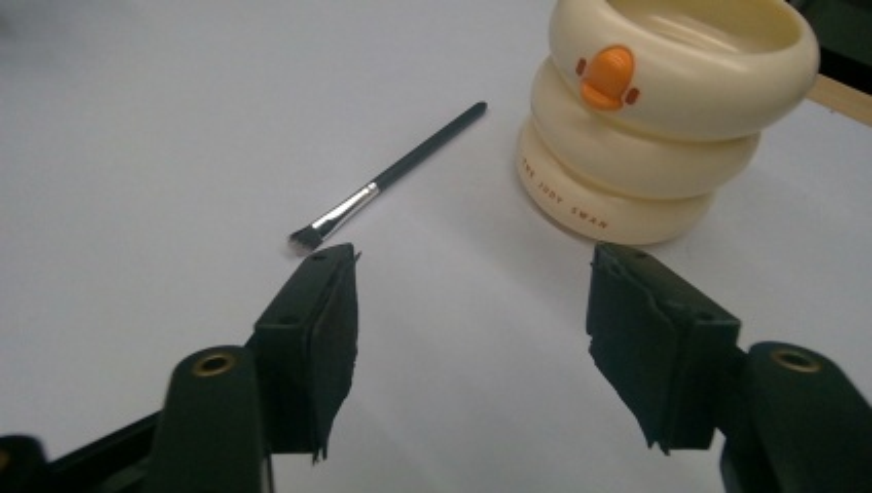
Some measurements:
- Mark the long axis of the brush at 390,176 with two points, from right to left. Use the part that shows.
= 486,103 and 295,250
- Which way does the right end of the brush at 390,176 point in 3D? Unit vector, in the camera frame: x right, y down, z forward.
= (0.63, -0.60, 0.49)
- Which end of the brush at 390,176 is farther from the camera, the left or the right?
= The right end.
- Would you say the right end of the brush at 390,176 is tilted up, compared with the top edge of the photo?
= Yes.
